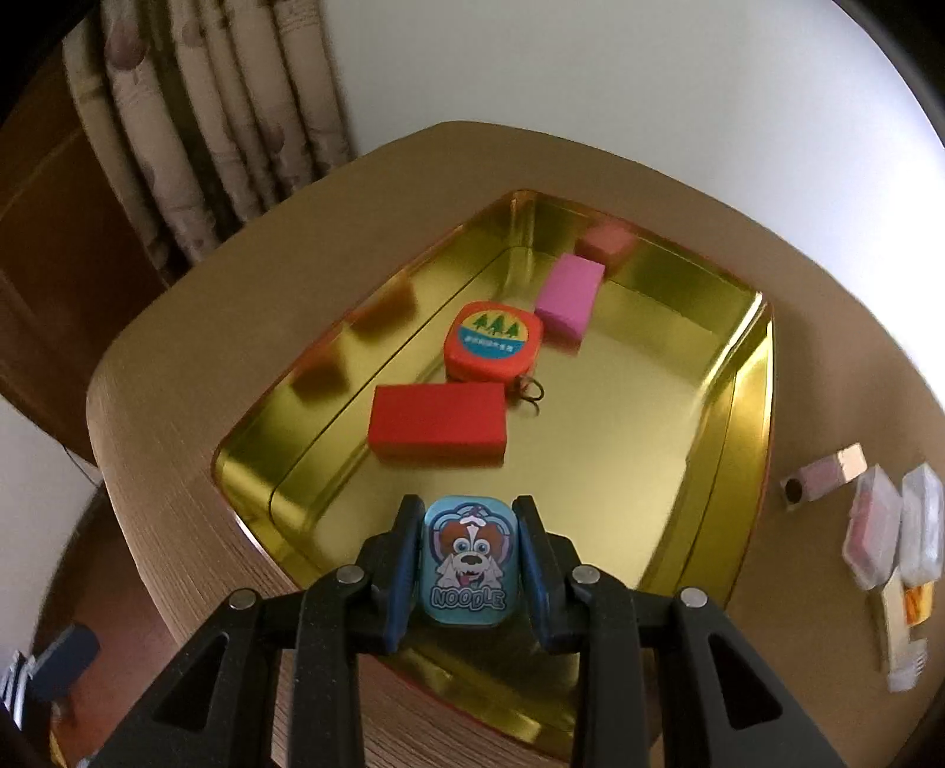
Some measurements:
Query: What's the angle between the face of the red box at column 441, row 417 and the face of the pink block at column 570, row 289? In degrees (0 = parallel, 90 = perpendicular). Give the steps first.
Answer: Normal (right, down, forward): (-0.04, -0.52, -0.85)
Other normal: (-0.09, -0.48, -0.87)
Result: 3 degrees
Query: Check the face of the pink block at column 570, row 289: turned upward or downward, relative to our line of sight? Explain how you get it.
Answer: Normal (right, down, forward): (-0.09, -0.48, -0.87)
Result: Upward
